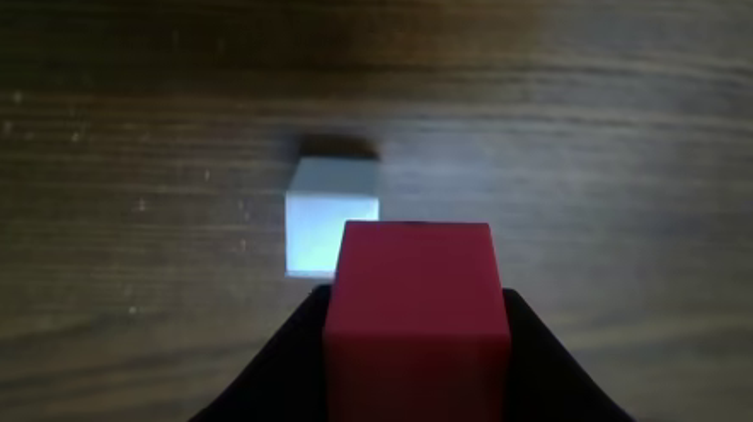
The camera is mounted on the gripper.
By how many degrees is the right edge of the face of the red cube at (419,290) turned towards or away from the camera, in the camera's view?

3° away

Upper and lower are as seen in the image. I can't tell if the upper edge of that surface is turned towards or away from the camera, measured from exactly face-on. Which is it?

away

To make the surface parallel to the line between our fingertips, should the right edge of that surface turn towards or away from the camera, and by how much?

turn it 3° towards the camera

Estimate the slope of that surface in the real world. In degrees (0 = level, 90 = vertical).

82°

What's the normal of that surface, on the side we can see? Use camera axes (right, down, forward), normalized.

[0.00, -0.81, -0.59]

